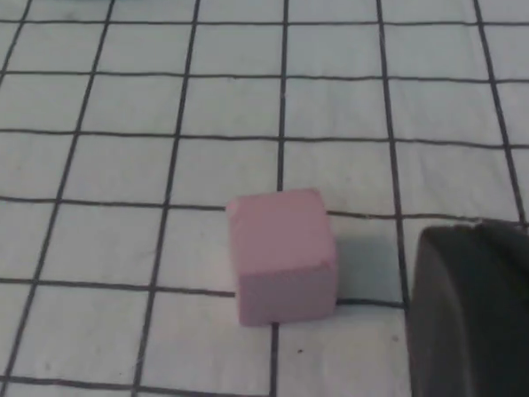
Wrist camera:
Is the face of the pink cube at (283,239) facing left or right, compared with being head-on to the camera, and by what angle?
left by 3°
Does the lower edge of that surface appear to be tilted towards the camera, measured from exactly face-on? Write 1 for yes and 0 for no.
1
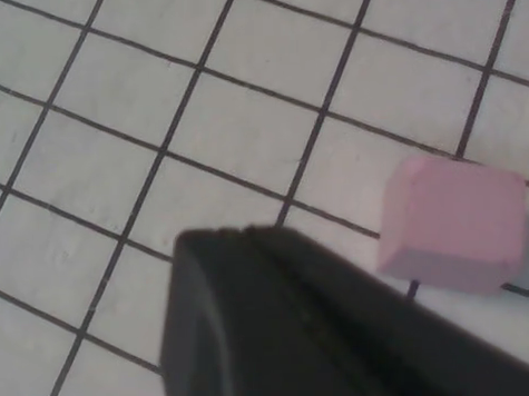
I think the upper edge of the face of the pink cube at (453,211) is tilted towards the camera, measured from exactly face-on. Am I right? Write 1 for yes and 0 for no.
0
